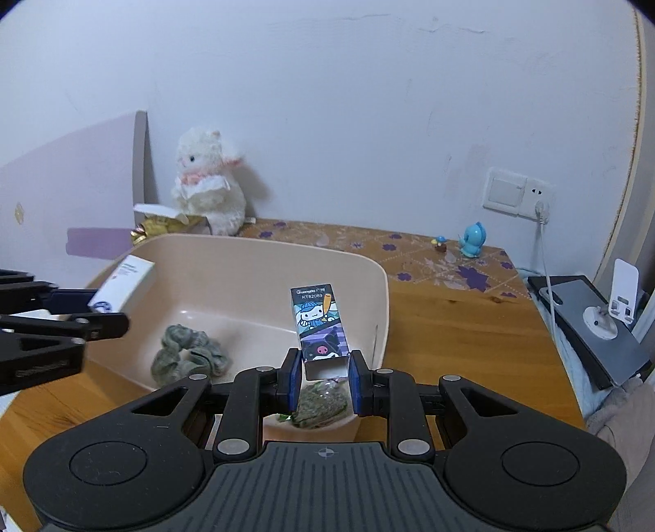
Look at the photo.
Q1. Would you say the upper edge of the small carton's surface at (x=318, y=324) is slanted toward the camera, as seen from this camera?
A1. No

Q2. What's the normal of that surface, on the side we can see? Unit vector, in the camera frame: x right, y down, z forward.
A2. x=-0.03, y=-0.73, z=-0.68

